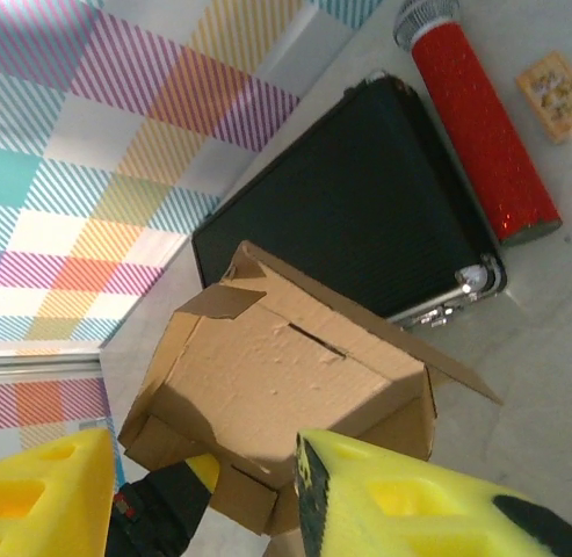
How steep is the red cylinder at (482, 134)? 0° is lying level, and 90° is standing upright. 2 degrees
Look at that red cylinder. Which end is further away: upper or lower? the upper end
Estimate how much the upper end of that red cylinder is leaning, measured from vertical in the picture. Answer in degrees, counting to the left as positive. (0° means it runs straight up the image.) 26
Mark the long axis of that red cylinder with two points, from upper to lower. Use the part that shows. (430, 30) and (533, 238)
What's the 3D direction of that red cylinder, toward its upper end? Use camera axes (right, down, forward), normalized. x=-0.26, y=-0.93, z=0.27
